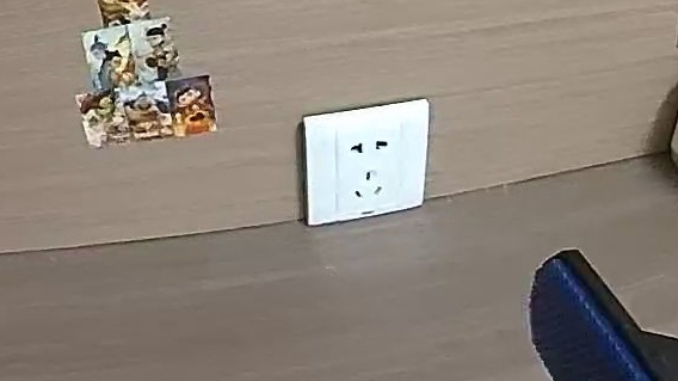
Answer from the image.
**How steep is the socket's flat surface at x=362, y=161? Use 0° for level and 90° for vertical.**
89°.

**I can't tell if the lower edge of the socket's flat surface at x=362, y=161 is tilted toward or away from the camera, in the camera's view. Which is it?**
Away.

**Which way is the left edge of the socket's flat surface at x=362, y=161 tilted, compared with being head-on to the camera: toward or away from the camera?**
Toward.

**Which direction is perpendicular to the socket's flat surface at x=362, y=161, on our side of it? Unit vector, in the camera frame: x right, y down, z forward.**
[0.24, 0.55, -0.80]

